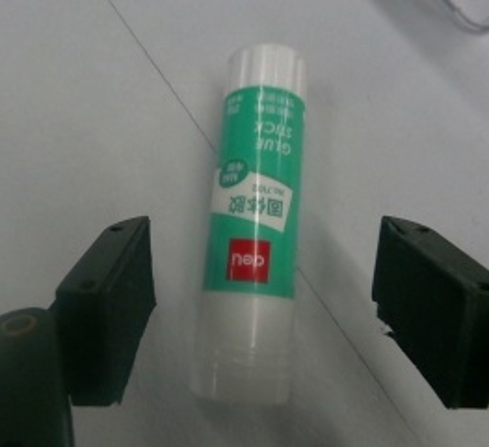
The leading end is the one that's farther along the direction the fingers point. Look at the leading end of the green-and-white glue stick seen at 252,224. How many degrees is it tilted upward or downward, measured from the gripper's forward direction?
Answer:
Upward by 60°.
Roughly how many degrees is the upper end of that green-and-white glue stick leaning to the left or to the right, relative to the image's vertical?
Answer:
To the right by 4°.
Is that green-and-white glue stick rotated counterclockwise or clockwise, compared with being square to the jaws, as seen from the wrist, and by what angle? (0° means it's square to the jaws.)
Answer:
Clockwise by 5°.
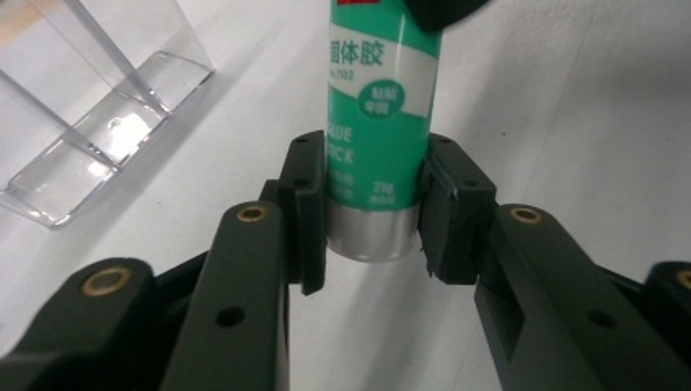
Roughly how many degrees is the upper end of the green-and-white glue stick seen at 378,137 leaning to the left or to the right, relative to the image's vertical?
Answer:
To the right by 8°.
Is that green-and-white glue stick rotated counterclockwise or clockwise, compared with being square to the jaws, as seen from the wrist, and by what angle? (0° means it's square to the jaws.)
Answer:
Clockwise by 6°.
